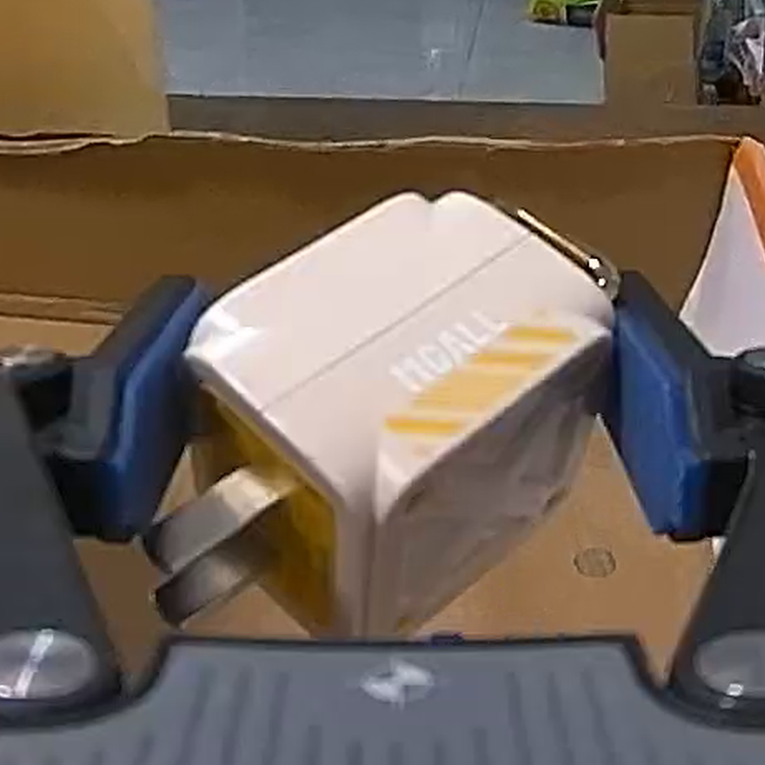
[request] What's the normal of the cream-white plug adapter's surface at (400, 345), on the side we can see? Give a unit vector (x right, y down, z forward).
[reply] [0.09, -0.61, -0.79]
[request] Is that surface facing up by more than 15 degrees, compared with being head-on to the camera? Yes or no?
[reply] Yes
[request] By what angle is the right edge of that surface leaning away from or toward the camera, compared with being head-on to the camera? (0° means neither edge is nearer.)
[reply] 7 degrees away
